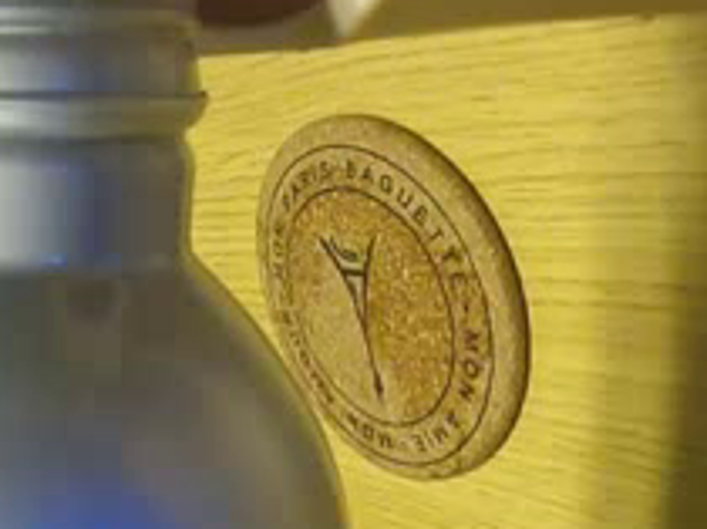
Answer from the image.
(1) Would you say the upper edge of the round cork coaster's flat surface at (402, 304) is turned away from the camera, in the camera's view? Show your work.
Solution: Normal (right, down, forward): x=-0.74, y=0.25, z=-0.63
Result: No.
